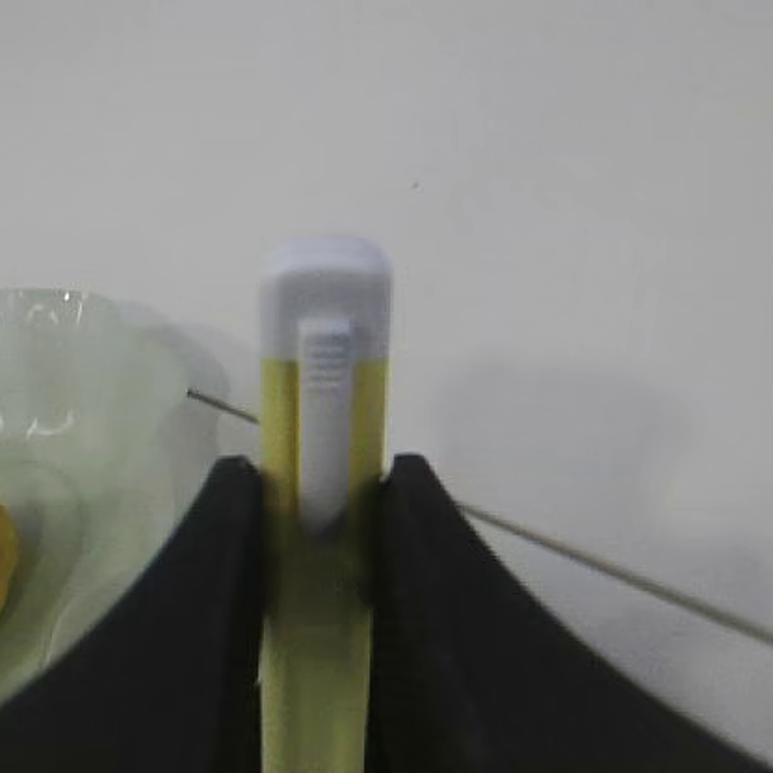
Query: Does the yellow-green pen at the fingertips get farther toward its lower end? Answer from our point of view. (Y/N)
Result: Y
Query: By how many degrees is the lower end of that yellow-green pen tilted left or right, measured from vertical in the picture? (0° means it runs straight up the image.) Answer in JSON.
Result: {"direction": "none", "degrees": 0}
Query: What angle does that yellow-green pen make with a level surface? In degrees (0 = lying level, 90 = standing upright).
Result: 59°
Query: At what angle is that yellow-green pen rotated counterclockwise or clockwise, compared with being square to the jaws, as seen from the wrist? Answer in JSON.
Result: {"direction": "none", "degrees": 0}
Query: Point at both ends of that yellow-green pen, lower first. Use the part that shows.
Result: (319, 772) and (317, 238)
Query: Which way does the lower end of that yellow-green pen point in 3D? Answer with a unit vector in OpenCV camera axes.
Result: x=-0.02, y=0.91, z=0.41
